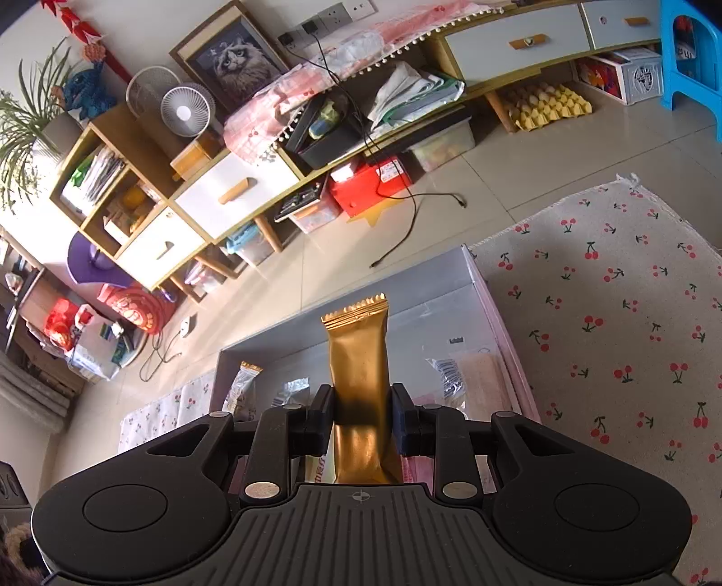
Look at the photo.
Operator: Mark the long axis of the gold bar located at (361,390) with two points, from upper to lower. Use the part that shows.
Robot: (358,294) and (364,485)
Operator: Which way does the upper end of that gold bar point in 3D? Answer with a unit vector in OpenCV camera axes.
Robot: [-0.03, -0.90, 0.44]
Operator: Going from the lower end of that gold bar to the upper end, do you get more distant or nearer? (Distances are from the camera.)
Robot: more distant
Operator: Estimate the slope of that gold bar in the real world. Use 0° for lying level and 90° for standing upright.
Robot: 12°
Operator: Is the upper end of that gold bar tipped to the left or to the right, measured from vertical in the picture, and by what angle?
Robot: to the left by 2°
